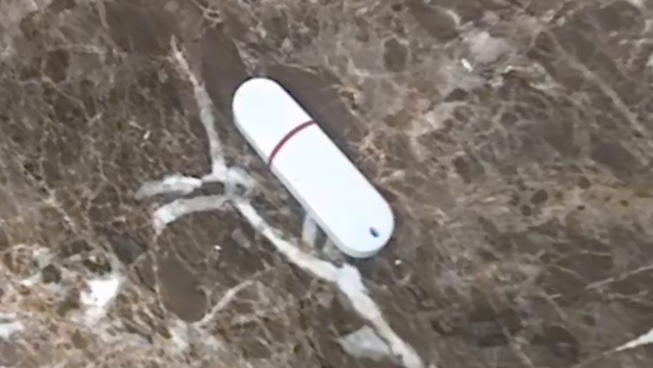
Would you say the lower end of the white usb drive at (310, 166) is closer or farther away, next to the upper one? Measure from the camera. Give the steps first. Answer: Ends: lower (381, 248); upper (241, 85)
Axis, upper to lower (right, down, forward): (0.66, 0.73, -0.20)
Result: closer
